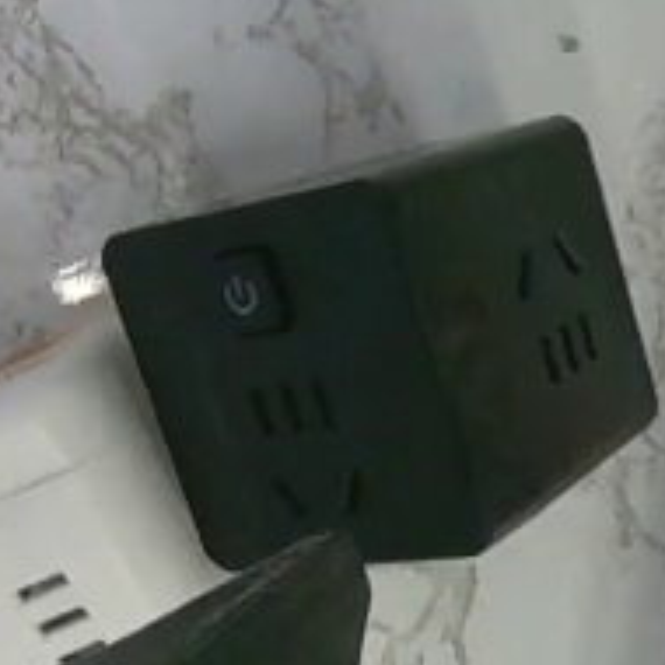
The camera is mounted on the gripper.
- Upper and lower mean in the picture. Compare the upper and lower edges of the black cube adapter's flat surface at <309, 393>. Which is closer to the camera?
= Upper.
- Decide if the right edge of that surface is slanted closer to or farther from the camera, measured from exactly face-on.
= Closer.
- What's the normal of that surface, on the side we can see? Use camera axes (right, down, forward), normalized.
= [-0.53, 0.29, -0.79]
